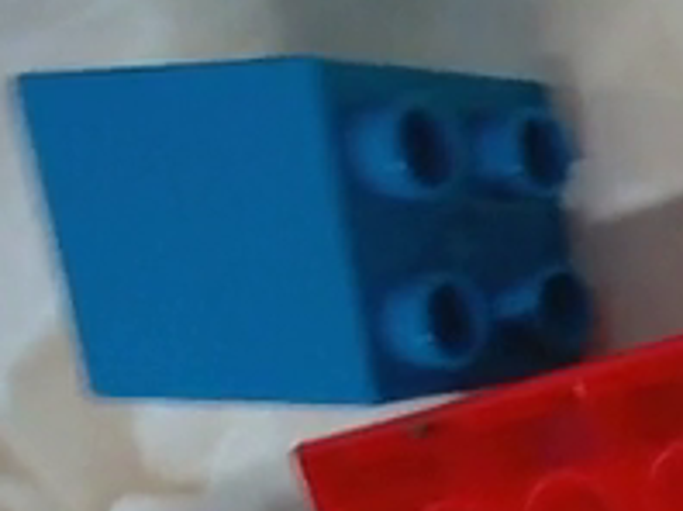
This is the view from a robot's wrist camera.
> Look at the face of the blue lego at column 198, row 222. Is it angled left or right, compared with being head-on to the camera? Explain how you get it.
Normal (right, down, forward): [-0.72, 0.09, -0.69]
Result: Left
